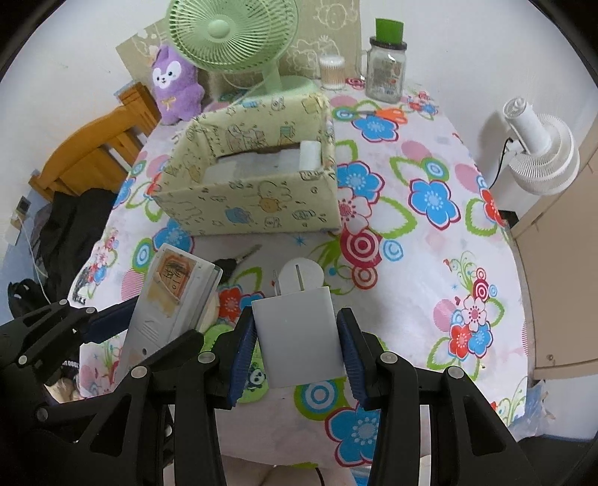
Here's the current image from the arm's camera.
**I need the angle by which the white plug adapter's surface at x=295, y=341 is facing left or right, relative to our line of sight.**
Left by 5°.

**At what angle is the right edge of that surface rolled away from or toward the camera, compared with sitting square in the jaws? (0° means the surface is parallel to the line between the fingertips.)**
Toward the camera by 5°.

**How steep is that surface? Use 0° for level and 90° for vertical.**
7°.

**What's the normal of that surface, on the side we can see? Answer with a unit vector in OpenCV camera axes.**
(-0.08, -0.34, -0.94)

